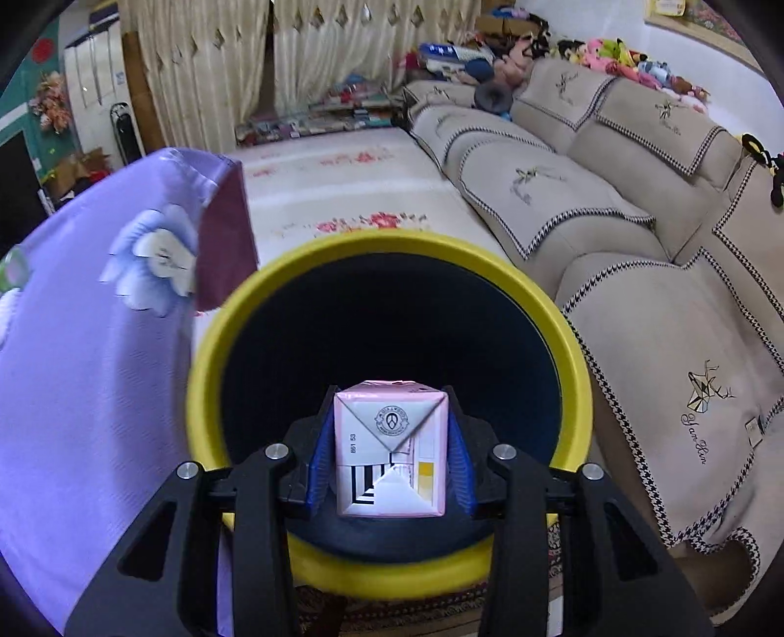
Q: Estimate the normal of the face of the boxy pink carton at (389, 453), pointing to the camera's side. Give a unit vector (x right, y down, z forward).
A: [0.03, -0.34, -0.94]
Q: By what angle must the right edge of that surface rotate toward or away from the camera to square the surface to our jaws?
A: Turn it toward the camera by 1 degree
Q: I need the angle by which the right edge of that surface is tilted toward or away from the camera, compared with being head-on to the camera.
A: Away by 1 degree
